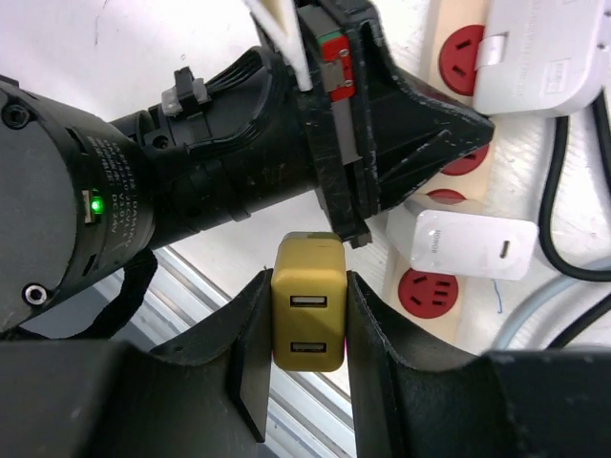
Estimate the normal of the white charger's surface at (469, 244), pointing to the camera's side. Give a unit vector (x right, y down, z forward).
x=-0.06, y=0.29, z=-0.96
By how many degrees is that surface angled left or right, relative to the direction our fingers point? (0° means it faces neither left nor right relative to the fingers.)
3° left
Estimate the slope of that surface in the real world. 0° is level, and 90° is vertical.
20°
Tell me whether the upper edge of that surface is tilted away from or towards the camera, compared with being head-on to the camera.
towards the camera
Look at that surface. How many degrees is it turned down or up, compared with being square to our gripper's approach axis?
33° up
